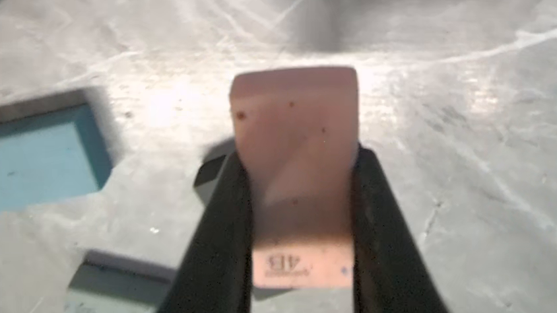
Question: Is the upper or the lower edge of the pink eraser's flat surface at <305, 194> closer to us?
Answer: The upper edge

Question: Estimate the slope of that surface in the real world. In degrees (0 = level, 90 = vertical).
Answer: 5°

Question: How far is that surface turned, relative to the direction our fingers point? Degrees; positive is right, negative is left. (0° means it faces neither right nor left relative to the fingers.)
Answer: 1

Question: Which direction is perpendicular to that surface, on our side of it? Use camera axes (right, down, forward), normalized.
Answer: (-0.04, 0.60, -0.80)

